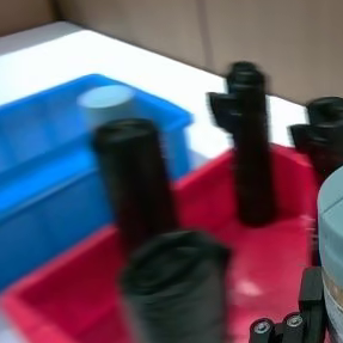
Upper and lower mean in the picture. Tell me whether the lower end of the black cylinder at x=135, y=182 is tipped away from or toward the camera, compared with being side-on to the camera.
Away.

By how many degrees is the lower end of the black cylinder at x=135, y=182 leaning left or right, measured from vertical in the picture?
Right by 16°.

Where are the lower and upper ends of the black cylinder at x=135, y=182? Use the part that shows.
x=153, y=243 and x=118, y=120

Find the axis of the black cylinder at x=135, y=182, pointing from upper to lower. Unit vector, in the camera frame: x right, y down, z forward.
(0.20, 0.84, 0.51)

